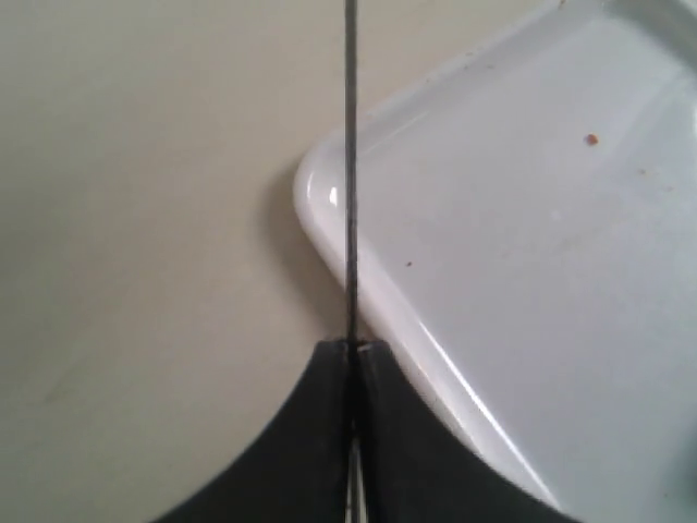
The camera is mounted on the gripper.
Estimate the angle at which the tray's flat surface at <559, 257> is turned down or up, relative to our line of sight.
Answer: up by 19°
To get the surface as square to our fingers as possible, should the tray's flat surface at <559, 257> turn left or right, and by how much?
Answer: turn it right by 3°
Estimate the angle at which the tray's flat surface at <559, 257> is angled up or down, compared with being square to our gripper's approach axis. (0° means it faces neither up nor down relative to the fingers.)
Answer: up by 41°
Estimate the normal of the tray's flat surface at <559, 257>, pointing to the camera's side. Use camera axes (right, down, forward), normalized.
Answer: (-0.03, -0.31, -0.95)
